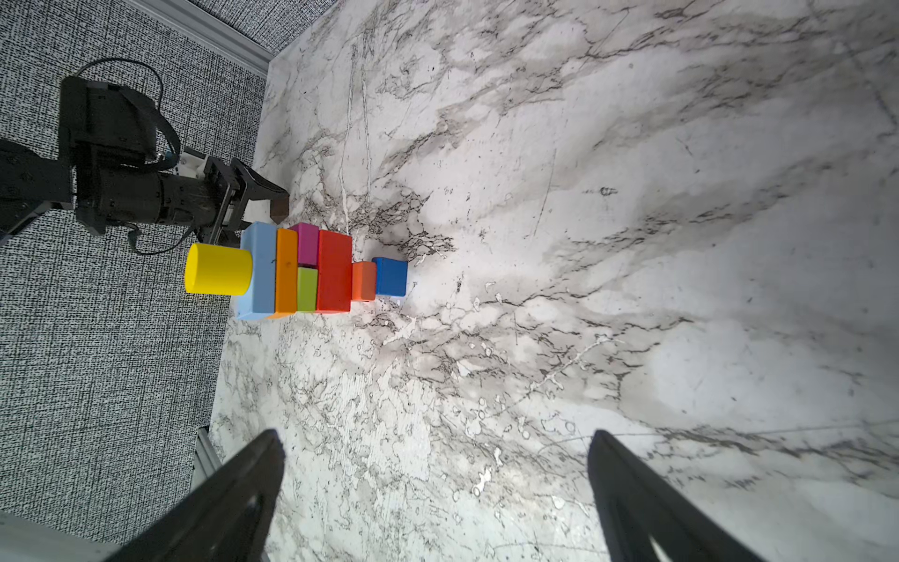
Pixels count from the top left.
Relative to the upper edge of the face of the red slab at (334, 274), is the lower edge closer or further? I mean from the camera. Closer.
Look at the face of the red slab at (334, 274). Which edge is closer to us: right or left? The left edge.
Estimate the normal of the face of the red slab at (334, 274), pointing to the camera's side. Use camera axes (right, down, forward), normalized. (0.76, -0.12, -0.64)
